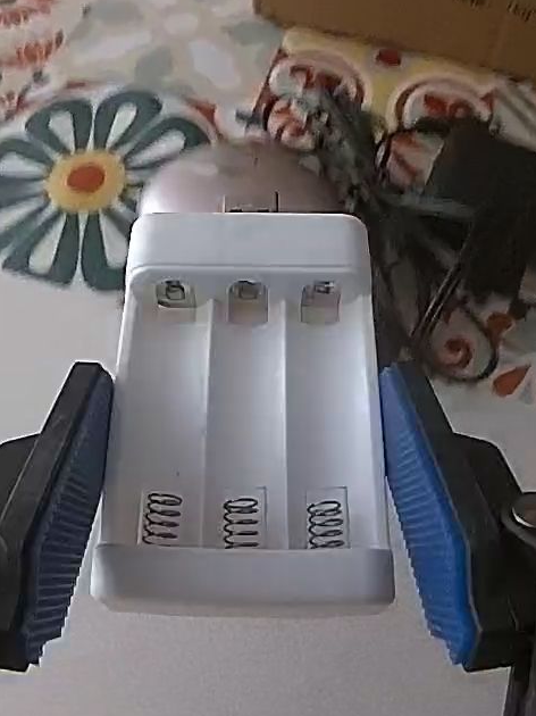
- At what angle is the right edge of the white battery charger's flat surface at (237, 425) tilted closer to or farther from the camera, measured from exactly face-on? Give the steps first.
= Normal (right, down, forward): x=0.05, y=-0.40, z=-0.92
Result: Farther from the camera by 1 deg
